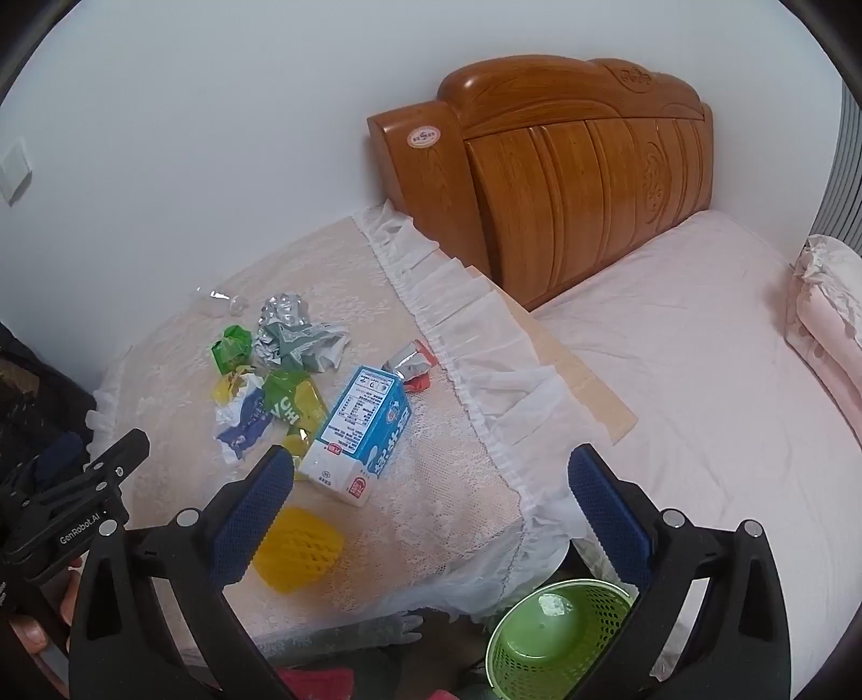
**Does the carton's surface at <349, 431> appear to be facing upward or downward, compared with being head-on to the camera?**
Upward.

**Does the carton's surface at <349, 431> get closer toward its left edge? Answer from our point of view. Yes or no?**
No.

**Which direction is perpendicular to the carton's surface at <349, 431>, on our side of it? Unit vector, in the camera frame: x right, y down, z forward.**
x=-0.10, y=-0.59, z=-0.80

